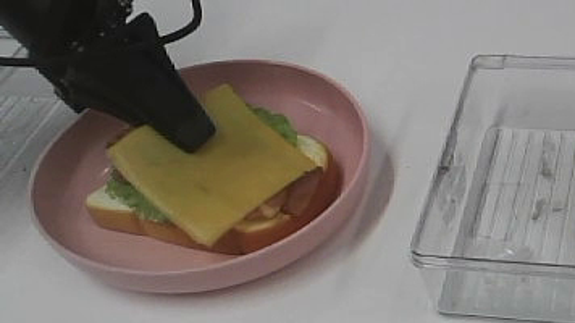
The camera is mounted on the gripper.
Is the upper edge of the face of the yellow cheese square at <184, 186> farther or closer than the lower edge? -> Farther.
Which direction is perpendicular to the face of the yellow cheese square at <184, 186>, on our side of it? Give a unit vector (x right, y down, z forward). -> [0.06, -0.71, -0.70]
